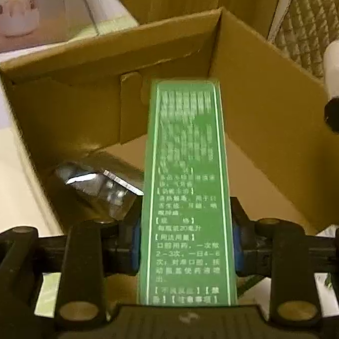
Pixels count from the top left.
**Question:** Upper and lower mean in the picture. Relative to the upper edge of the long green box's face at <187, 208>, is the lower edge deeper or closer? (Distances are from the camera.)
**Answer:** closer

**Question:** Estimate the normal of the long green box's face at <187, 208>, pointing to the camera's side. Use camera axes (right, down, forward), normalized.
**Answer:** [-0.03, -0.50, -0.87]

